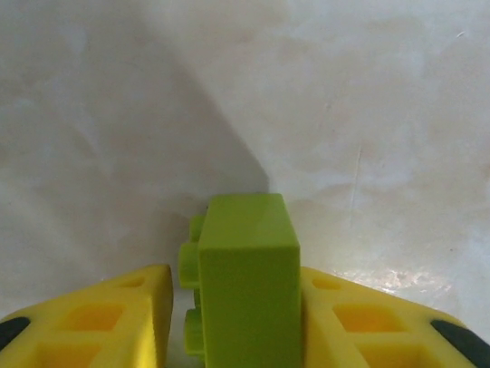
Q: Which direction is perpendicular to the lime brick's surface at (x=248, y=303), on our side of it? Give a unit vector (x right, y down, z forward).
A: x=0.01, y=0.29, z=-0.96
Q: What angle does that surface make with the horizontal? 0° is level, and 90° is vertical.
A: 3°.
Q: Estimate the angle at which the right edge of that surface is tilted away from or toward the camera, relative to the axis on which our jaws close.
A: Toward by 2°.
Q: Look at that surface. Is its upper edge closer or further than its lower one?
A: Closer.
